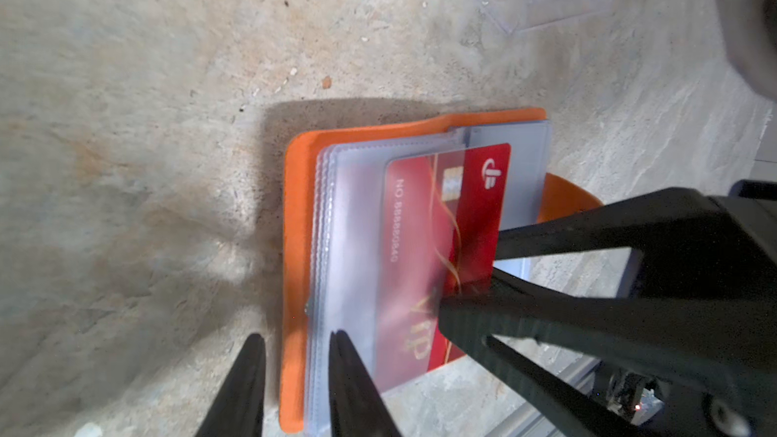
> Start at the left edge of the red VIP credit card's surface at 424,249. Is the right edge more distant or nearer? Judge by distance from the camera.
more distant
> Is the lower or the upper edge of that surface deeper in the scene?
lower
